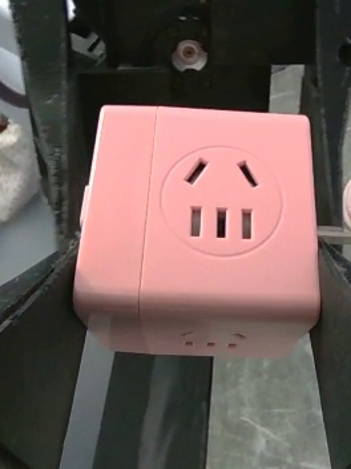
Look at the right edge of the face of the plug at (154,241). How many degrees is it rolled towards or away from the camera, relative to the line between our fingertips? 4 degrees away
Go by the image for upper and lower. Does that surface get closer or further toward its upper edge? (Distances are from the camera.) further
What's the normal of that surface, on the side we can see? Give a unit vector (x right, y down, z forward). [-0.01, -0.33, -0.94]
